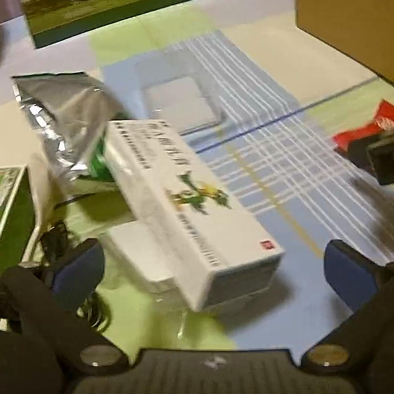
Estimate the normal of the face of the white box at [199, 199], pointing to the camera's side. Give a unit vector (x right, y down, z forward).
[0.18, -0.79, -0.58]
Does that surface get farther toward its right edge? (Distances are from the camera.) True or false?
true
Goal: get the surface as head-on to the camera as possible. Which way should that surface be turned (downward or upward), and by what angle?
turn it 53° downward
